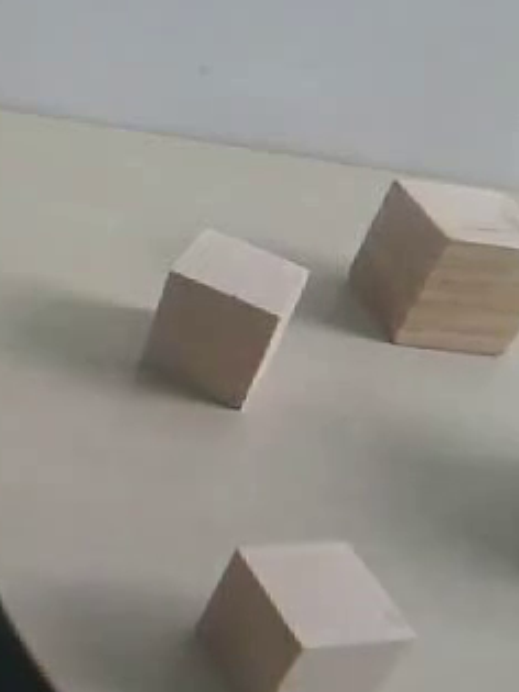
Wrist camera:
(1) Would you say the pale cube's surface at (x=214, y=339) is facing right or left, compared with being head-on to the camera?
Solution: Left.
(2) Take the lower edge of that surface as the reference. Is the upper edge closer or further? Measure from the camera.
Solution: Closer.
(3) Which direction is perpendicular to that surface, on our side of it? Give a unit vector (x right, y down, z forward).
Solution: [-0.30, 0.43, -0.85]
